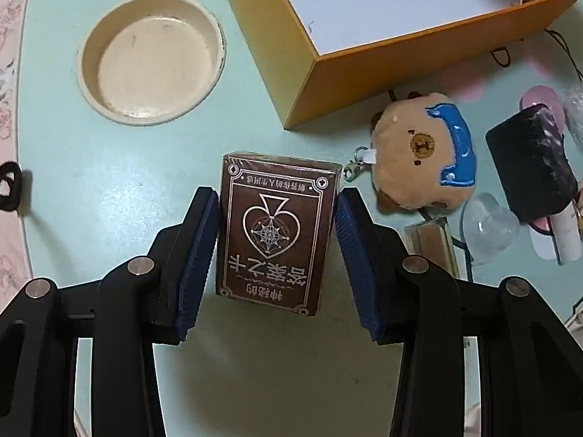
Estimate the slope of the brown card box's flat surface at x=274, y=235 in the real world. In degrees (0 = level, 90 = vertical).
22°.
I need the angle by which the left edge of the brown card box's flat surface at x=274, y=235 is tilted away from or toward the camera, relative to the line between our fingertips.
12° away from the camera.
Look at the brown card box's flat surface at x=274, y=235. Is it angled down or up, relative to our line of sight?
Down.
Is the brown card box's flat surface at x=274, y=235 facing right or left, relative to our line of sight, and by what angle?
11° left.
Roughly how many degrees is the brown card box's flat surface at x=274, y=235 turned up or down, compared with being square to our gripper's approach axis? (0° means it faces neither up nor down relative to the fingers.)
25° up.
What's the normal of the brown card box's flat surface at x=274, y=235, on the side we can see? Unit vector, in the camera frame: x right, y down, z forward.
[-0.15, 0.14, -0.98]
